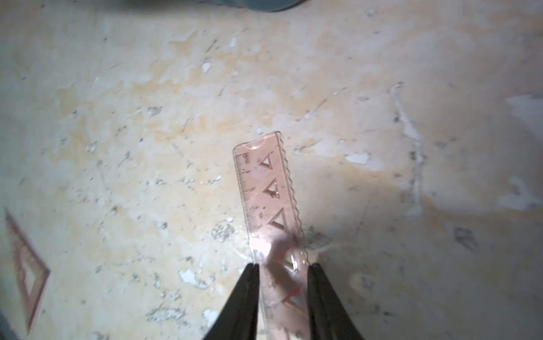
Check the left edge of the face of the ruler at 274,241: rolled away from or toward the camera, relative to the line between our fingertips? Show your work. Normal (right, down, forward): x=-0.36, y=-0.02, z=-0.93
Line between the fingertips: x=1.00, y=0.01, z=-0.04
Result: away
